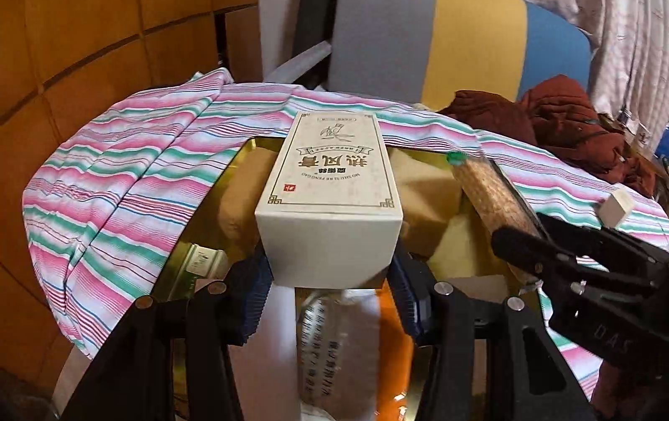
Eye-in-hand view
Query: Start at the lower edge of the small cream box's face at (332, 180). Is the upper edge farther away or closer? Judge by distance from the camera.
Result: Farther away
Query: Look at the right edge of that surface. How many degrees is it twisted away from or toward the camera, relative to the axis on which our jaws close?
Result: 2 degrees toward
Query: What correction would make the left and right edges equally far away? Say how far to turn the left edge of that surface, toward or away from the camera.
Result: Turn it 1 degree toward the camera
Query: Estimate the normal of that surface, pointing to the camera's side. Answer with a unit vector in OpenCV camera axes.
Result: [-0.01, -0.71, -0.70]
